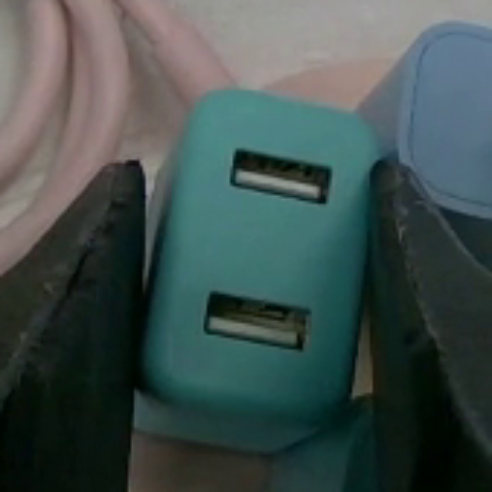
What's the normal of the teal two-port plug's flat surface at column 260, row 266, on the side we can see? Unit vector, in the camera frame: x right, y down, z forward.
x=0.16, y=-0.14, z=-0.98
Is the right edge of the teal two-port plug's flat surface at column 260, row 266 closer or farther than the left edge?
farther
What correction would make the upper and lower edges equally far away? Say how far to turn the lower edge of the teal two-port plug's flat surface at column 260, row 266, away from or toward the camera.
turn it 7° away from the camera
